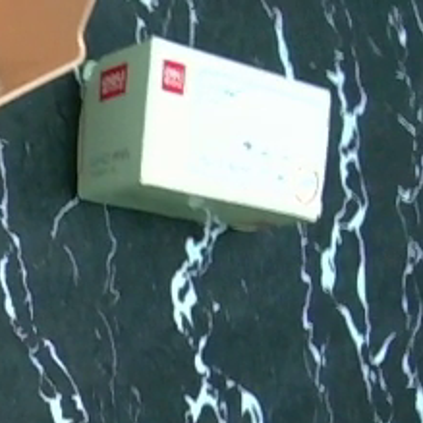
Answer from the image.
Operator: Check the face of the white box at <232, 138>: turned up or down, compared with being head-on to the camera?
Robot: up
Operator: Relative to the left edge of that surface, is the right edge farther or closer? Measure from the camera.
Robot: farther
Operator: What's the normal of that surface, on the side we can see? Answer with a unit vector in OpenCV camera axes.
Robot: [0.79, -0.11, -0.60]
